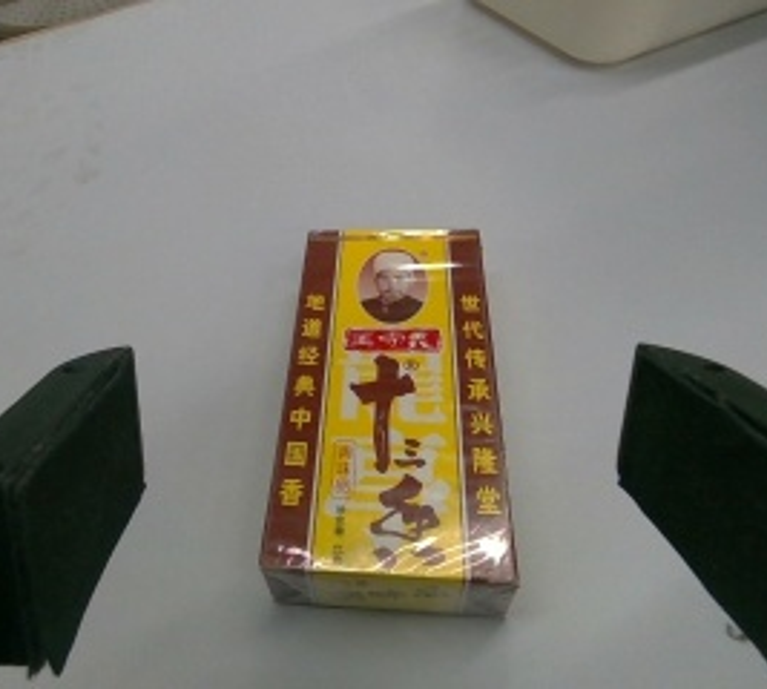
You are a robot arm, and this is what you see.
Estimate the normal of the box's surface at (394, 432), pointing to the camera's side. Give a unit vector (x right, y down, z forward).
x=0.00, y=-0.64, z=-0.77

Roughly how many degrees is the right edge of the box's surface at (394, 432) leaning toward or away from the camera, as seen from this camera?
1° away.

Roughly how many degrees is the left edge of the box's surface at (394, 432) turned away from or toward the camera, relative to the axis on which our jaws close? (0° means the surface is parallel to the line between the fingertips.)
5° away.

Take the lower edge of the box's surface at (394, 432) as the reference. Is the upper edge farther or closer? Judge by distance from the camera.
Farther.

